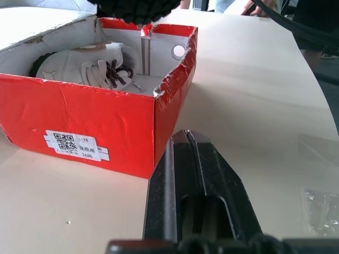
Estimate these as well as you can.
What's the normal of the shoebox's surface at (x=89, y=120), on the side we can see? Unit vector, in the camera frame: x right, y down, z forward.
(-0.25, 0.58, -0.78)
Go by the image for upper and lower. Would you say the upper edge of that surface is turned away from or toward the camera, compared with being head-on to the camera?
Toward the camera
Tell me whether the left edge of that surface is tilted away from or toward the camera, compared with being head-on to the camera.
Away from the camera
